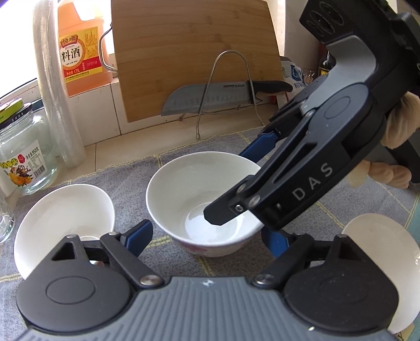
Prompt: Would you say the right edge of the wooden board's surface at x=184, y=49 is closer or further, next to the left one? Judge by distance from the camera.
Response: Further.

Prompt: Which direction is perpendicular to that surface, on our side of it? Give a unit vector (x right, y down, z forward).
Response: (0.48, 0.24, -0.84)

